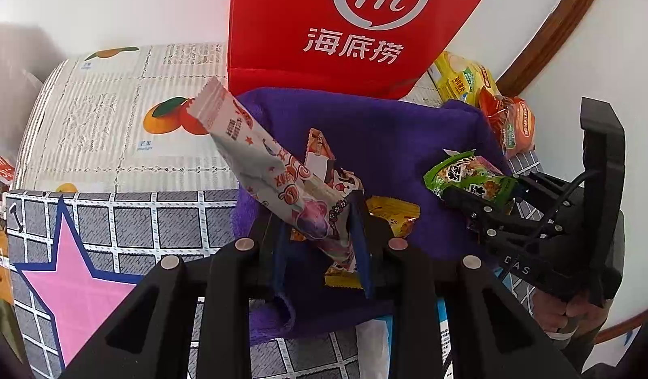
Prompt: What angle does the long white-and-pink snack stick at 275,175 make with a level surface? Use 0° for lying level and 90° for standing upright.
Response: 33 degrees.

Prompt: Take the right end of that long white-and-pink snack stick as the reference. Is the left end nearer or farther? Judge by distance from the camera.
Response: Nearer.

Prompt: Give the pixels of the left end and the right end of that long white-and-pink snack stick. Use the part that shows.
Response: 196,92 and 361,252

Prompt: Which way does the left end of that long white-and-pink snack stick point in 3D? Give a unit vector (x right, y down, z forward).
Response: x=-0.58, y=-0.60, z=-0.56

